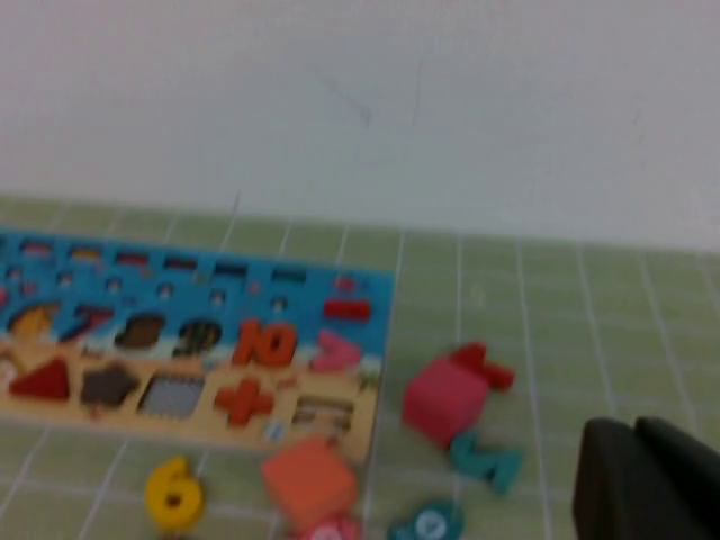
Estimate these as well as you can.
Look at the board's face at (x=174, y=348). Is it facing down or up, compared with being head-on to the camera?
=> Up.
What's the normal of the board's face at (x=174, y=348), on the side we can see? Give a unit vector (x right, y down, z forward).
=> x=0.05, y=-0.79, z=-0.61
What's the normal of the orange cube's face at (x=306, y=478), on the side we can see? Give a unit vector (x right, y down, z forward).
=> x=0.04, y=-0.75, z=-0.66
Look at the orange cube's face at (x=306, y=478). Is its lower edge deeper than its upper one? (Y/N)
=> N
